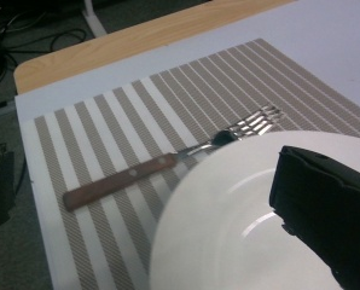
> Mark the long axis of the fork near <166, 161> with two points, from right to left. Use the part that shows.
<283, 114> and <63, 202>
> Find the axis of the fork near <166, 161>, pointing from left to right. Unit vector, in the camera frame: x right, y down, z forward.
x=0.85, y=-0.35, z=0.40
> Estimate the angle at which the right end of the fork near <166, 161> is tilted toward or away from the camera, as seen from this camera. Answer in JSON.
{"direction": "away", "degrees": 24}
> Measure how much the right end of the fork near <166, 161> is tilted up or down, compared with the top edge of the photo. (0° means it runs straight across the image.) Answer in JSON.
{"direction": "up", "degrees": 22}
